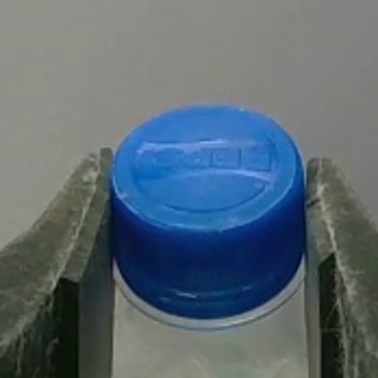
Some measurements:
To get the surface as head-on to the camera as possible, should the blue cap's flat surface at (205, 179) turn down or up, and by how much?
Turn it 46 degrees down
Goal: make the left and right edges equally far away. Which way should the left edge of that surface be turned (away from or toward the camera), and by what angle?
Turn it 1 degree away from the camera
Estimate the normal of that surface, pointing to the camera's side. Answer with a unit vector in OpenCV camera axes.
(-0.01, -0.71, -0.71)
